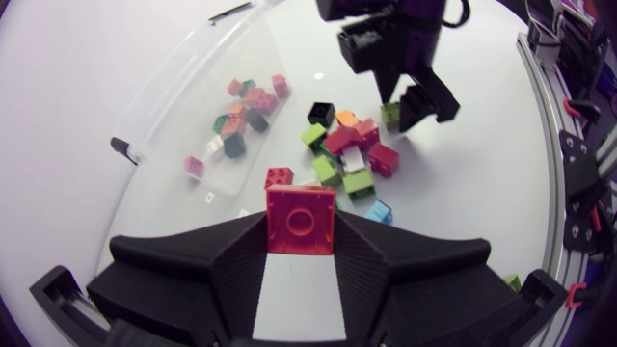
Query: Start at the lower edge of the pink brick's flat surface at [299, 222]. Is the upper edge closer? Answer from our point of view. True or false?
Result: True
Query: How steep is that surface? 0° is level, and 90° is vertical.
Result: 37°
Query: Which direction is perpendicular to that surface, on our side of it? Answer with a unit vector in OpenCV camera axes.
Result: (0.01, 0.07, -1.00)
